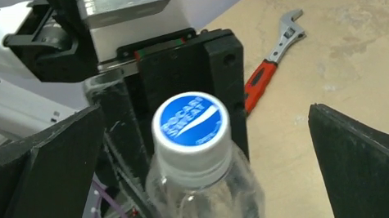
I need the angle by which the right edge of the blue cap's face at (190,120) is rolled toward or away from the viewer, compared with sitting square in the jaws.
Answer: 4 deg toward.
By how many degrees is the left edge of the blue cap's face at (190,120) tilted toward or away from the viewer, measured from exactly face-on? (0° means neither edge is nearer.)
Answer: 7 deg away.
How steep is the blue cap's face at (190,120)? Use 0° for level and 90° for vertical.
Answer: 26 deg.
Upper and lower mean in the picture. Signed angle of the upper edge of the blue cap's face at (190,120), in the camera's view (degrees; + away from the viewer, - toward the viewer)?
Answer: 37
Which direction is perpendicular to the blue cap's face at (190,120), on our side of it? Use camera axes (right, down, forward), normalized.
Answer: [-0.09, -0.62, -0.78]
